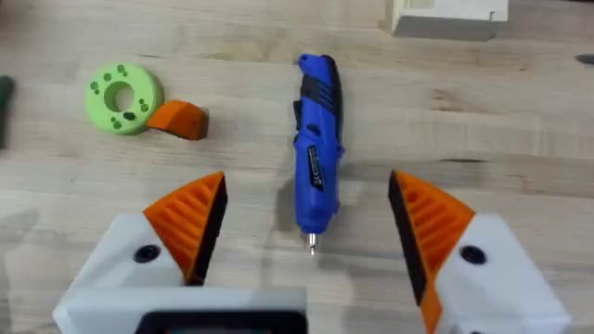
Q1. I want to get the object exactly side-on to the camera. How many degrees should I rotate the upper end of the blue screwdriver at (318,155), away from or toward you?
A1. turn it toward me by 9 degrees

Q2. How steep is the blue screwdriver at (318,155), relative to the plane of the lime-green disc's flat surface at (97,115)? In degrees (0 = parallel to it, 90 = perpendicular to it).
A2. 3 degrees

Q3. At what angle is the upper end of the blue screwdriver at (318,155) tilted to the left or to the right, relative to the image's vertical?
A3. right by 3 degrees

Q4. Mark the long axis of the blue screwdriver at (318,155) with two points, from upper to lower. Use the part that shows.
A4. (323,54) and (313,254)

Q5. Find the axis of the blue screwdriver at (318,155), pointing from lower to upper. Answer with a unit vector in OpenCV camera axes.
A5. x=0.06, y=-0.99, z=0.11

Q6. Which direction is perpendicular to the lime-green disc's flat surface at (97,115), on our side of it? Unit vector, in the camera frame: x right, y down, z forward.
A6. x=-0.06, y=-0.06, z=-1.00

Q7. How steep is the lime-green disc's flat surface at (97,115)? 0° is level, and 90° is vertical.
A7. 0 degrees

